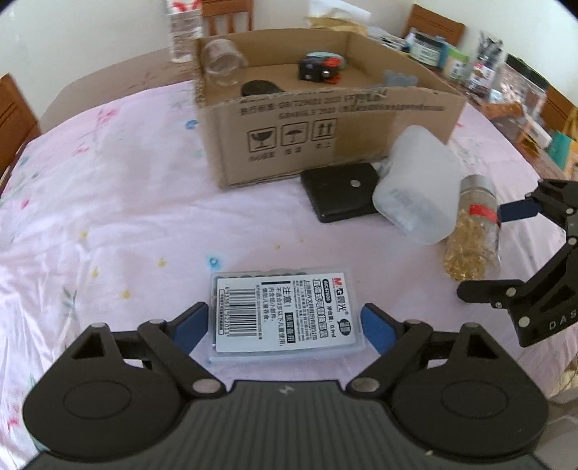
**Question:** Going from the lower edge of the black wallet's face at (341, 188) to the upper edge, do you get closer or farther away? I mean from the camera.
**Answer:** farther away

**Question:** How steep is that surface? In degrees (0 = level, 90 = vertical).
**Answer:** 1 degree

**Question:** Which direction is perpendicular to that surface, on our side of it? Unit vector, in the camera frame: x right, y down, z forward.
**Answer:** [0.05, -0.56, -0.83]

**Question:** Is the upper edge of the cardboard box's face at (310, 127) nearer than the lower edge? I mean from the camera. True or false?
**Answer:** true

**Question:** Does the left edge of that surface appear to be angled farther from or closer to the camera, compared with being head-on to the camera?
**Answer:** closer

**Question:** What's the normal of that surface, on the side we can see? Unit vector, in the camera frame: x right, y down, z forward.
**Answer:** [0.33, 0.78, -0.52]

